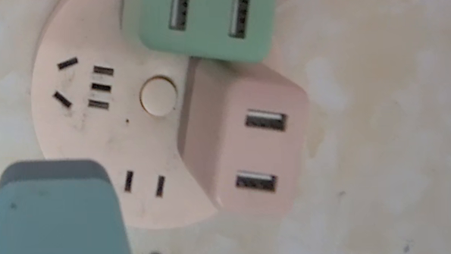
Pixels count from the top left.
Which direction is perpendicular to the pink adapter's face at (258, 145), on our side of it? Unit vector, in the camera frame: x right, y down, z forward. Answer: (0.30, 0.31, -0.90)
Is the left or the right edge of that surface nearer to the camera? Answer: Left.
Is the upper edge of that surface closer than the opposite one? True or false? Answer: True.
